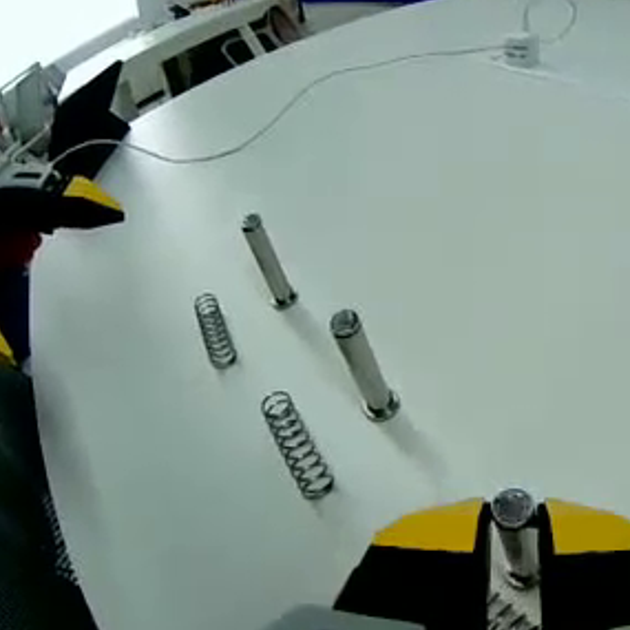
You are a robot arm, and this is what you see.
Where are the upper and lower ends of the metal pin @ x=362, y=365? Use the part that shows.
x=338, y=311 and x=388, y=418
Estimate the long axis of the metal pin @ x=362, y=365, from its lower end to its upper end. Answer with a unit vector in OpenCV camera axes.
[-0.32, -0.67, -0.67]
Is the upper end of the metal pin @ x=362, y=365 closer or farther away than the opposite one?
Closer
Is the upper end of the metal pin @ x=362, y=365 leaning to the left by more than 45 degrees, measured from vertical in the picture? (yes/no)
No
